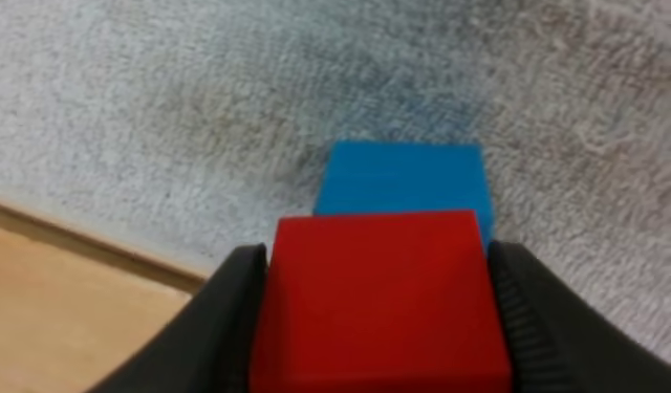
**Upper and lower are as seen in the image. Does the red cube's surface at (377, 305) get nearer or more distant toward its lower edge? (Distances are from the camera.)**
Nearer.

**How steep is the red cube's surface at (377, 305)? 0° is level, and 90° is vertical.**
75 degrees.

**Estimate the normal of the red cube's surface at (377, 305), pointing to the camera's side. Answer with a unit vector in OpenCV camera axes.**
[-0.03, -0.71, -0.70]

